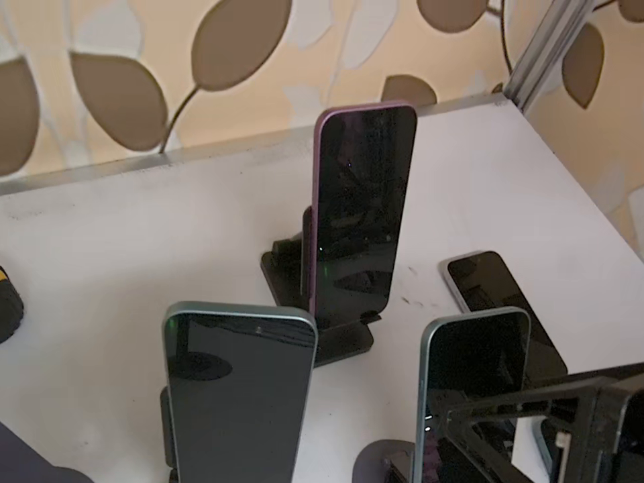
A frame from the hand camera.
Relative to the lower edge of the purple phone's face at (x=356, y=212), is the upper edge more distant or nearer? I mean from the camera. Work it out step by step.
Normal (right, down, forward): (0.43, 0.43, -0.79)
Result: nearer
